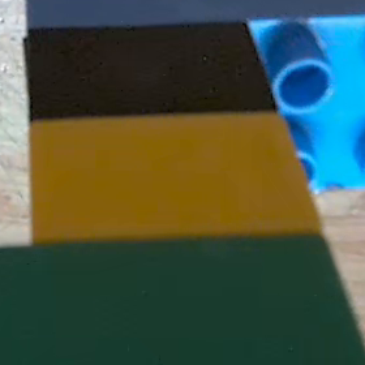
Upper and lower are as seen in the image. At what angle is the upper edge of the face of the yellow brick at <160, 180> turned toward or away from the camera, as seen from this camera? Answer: 46° away from the camera.
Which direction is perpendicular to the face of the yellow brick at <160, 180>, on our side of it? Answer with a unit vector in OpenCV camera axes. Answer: x=0.06, y=-0.72, z=-0.69
